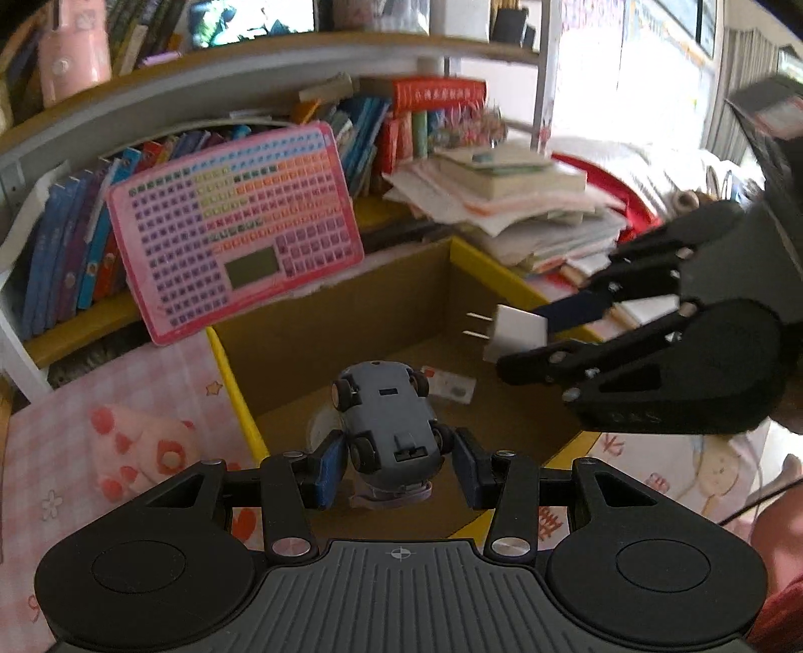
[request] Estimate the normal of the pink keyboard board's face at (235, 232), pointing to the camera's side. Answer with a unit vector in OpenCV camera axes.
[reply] [0.53, 0.18, -0.83]
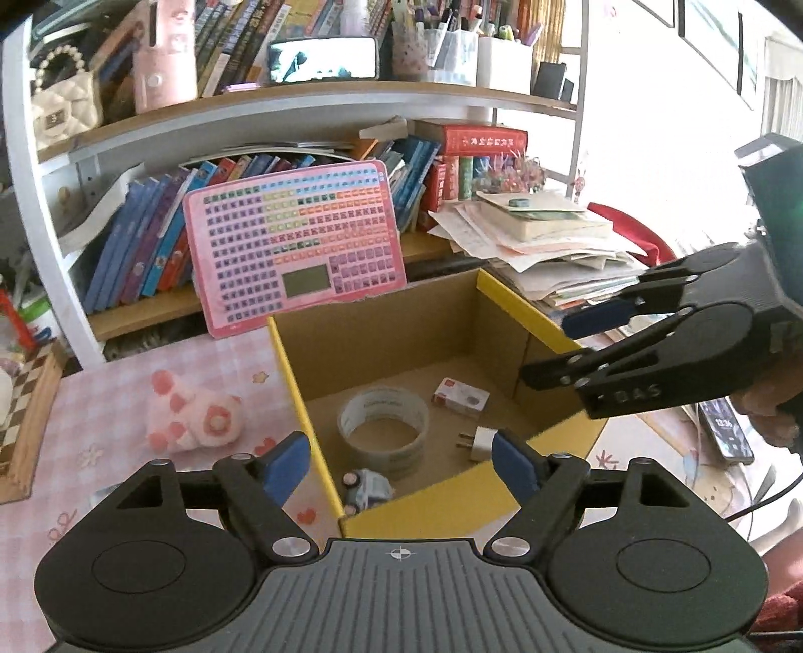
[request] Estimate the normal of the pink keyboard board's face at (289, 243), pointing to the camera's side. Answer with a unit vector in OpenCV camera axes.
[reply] [0.43, 0.13, -0.89]
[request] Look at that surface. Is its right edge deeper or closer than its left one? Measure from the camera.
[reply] Deeper.
